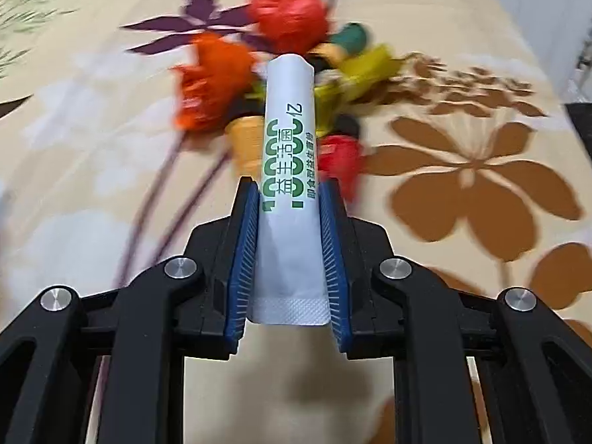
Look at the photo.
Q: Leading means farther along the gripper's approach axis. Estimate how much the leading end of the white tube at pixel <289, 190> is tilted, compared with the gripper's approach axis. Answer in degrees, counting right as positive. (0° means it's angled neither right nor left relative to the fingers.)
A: -1
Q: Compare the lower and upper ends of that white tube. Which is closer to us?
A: lower
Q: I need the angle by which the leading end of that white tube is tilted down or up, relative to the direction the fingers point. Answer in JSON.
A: {"direction": "up", "degrees": 33}
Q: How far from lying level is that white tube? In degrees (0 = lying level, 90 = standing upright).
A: 10 deg
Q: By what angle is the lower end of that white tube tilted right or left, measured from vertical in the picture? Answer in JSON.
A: {"direction": "right", "degrees": 1}
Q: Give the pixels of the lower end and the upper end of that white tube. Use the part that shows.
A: <290, 325> and <288, 54>
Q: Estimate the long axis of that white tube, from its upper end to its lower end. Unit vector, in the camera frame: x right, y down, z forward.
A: [0.02, 0.91, -0.41]
